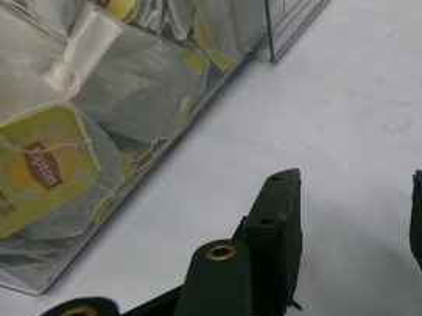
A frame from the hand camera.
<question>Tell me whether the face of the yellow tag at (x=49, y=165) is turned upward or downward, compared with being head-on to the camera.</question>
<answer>Down.</answer>
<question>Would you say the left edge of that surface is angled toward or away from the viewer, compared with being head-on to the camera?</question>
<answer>Toward.</answer>
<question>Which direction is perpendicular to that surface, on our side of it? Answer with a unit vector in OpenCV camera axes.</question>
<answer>x=0.76, y=0.33, z=-0.55</answer>
